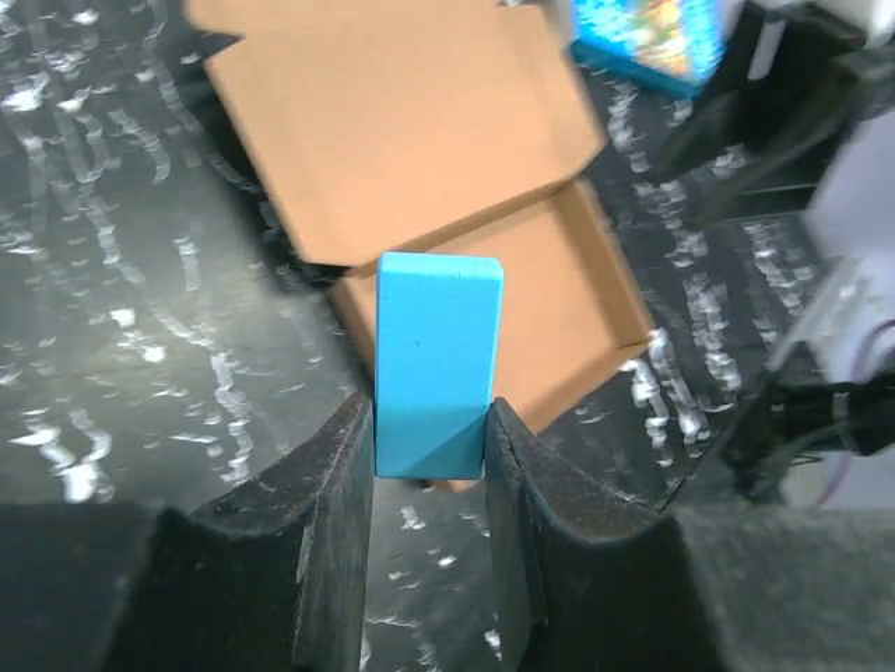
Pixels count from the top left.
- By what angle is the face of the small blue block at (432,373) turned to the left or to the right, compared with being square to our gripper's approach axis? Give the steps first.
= Normal (right, down, forward): (0.05, 0.35, -0.94)
Fingers: (0.00, -0.76, 0.65)
Result: 3 deg right
